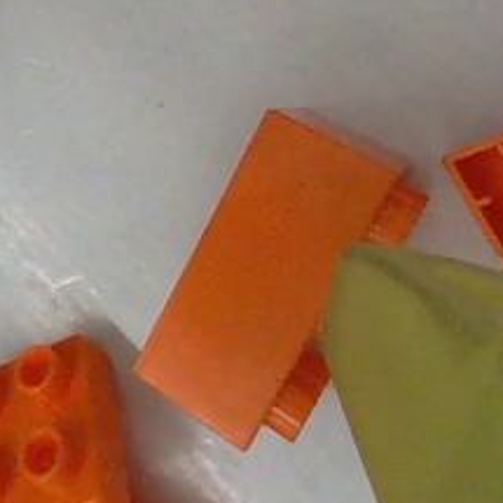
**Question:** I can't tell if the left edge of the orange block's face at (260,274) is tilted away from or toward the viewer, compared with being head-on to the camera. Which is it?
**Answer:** Away

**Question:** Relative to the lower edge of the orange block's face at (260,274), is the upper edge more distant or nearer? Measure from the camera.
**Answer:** Nearer

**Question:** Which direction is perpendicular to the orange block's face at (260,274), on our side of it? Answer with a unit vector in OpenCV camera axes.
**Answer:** [-0.20, 0.13, -0.97]

